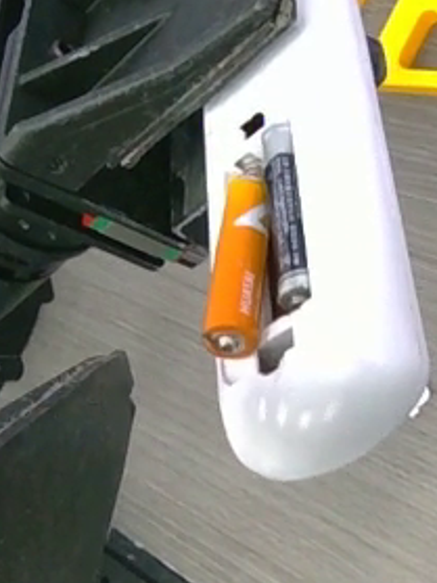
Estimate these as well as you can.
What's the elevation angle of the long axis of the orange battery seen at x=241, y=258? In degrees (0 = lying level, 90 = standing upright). 19°
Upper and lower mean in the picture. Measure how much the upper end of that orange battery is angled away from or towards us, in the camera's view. Away by 36°
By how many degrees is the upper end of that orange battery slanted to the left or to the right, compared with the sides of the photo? Right by 6°
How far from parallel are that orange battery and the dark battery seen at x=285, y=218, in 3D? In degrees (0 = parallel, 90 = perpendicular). 8°
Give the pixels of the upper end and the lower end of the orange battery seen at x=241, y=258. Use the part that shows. x=251, y=157 and x=230, y=358
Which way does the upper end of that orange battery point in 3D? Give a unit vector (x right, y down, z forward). (0.10, -0.83, 0.55)
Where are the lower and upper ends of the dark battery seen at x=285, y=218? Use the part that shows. x=295, y=311 and x=275, y=123
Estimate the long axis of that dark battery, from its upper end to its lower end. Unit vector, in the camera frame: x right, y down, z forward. (0.05, 0.84, -0.53)
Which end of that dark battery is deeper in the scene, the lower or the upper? Upper
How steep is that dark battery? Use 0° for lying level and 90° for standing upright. 12°
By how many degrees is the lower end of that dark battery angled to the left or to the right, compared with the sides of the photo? Right by 6°
